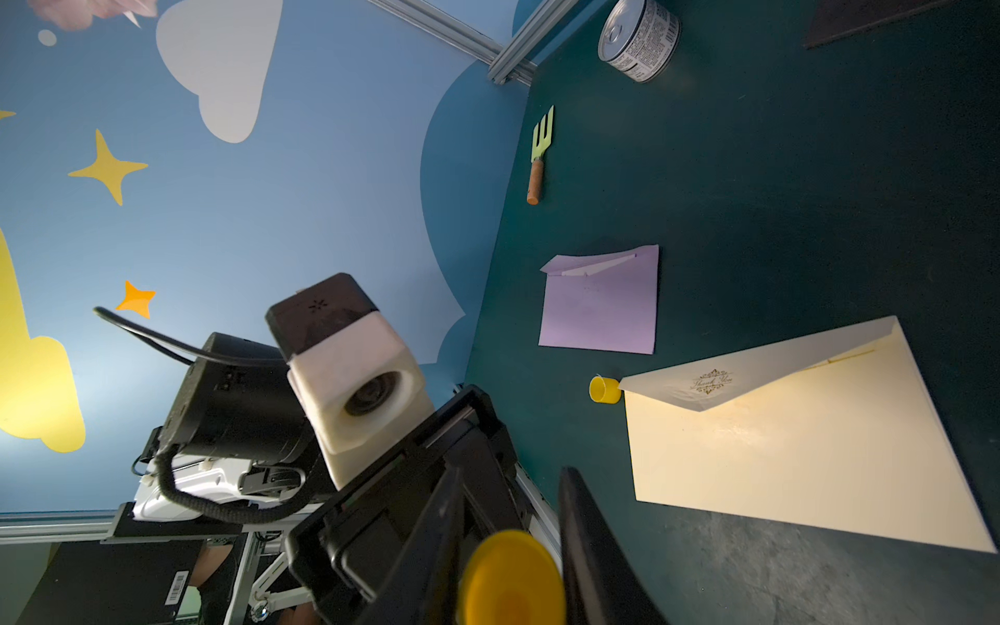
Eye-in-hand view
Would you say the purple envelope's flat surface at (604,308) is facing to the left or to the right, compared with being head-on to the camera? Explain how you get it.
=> Normal (right, down, forward): [-0.88, -0.18, -0.43]
Result: To the left
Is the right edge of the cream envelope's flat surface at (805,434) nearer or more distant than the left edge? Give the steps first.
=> Normal (right, down, forward): [-0.88, -0.19, -0.43]
Result: Nearer
